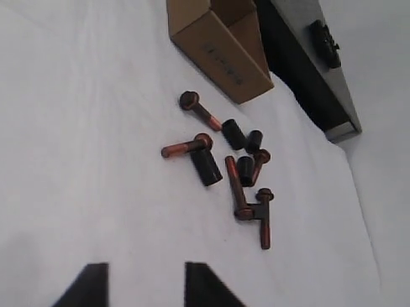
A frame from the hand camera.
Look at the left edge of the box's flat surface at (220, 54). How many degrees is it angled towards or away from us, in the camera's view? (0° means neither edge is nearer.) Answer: Towards by 6 degrees
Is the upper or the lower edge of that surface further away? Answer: Lower
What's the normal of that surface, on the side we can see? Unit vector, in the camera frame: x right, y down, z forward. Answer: [0.05, 0.79, -0.62]
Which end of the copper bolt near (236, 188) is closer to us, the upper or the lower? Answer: Lower
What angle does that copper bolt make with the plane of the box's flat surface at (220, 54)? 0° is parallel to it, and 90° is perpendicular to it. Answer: 83 degrees
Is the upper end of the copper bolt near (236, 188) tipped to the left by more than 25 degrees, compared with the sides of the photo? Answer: No
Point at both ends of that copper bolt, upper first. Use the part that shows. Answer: (228, 156) and (245, 221)
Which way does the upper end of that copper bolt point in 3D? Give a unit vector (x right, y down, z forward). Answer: [-0.18, -0.78, 0.59]
